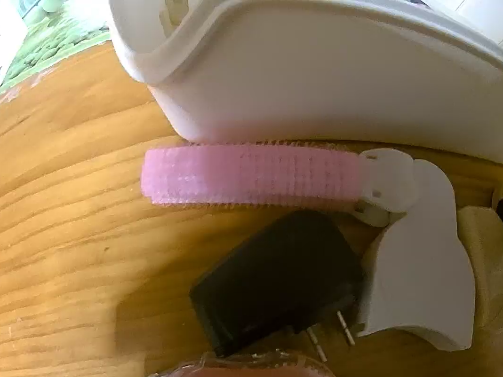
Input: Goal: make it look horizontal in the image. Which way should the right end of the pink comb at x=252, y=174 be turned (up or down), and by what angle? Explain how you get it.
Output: Ends: right x=363, y=183; left x=140, y=180
Result: Turn it up by 1 degree.
